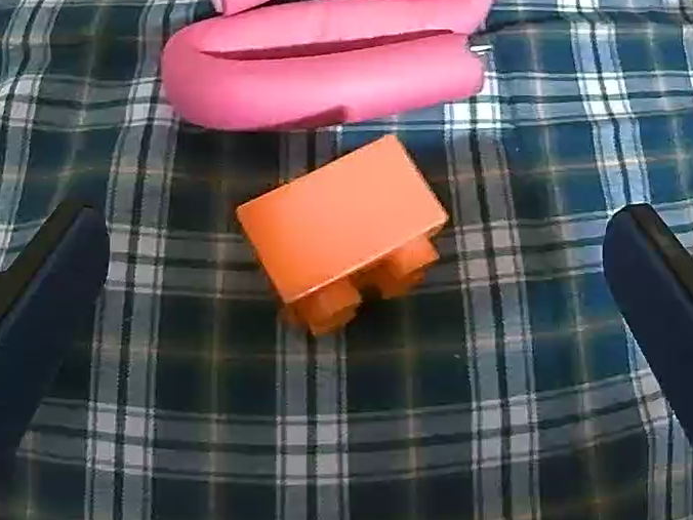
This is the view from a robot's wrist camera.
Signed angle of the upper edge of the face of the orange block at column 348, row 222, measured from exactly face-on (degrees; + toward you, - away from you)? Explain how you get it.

Normal (right, down, forward): (0.02, -0.21, -0.98)
Result: -16

